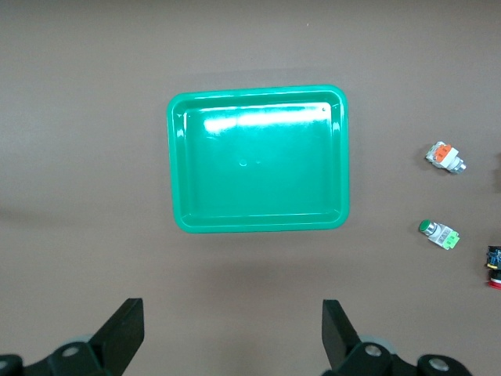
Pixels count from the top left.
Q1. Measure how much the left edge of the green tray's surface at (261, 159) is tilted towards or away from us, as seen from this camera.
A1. 2° away from us.

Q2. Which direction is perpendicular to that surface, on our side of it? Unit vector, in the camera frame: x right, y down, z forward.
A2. x=-0.07, y=0.09, z=-0.99

